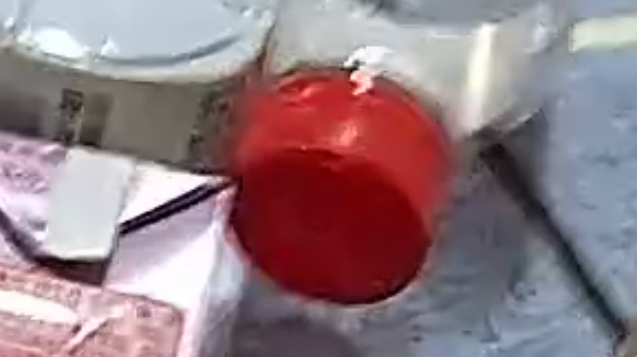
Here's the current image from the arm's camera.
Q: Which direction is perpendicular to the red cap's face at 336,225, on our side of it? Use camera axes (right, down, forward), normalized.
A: x=-0.07, y=0.61, z=-0.79
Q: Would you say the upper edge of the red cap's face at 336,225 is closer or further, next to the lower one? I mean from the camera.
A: Closer
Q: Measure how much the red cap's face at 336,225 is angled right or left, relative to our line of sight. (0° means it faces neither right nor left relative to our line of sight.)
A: 5 deg left
